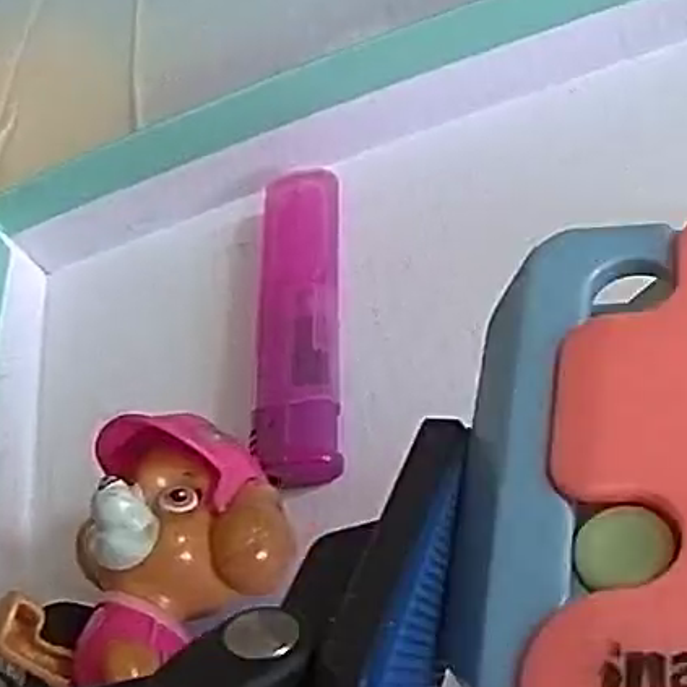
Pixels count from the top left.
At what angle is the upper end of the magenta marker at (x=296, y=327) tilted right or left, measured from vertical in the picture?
1 degree right
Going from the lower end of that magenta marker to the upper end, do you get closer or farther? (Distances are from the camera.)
farther
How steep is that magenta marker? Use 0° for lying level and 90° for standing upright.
1 degree
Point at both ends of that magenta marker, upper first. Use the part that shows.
(x=302, y=168) and (x=297, y=486)
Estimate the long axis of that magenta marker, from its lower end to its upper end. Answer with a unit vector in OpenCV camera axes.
(-0.01, -0.82, 0.57)
